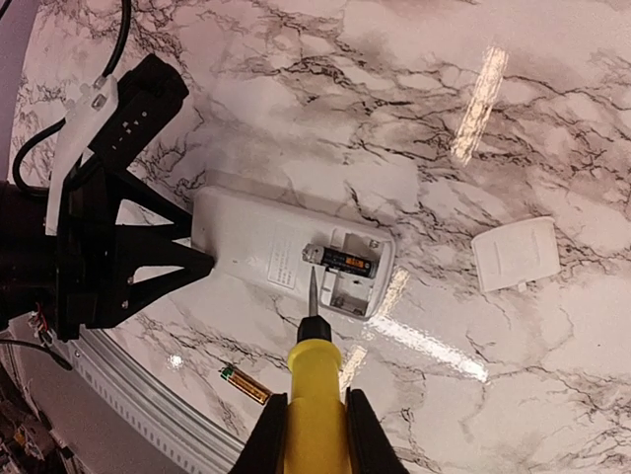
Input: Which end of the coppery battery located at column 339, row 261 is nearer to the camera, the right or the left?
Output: left
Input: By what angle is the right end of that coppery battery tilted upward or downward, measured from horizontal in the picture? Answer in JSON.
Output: {"direction": "down", "degrees": 15}
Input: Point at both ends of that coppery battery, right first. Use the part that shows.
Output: column 376, row 271 and column 302, row 251
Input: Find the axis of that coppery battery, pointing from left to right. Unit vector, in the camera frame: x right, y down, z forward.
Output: [0.95, 0.27, 0.17]
